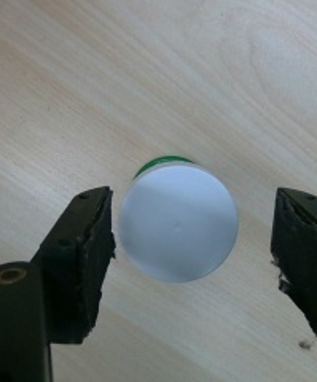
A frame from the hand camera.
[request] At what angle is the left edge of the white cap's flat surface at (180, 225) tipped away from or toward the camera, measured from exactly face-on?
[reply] toward by 4 degrees
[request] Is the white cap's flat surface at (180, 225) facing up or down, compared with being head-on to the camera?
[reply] down
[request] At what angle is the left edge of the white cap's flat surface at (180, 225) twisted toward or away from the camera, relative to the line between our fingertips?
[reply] toward by 1 degree
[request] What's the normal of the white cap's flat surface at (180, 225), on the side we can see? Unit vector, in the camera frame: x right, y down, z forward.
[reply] x=0.01, y=0.16, z=-0.99
